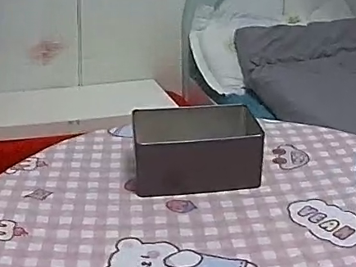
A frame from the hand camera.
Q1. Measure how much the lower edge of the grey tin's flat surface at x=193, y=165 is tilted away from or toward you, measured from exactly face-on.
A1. 29 deg away

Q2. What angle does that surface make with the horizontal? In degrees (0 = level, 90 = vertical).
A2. 89 deg

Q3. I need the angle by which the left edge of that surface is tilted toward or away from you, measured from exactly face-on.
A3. 10 deg toward

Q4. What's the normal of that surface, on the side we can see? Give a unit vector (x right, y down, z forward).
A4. (0.13, 0.42, -0.90)

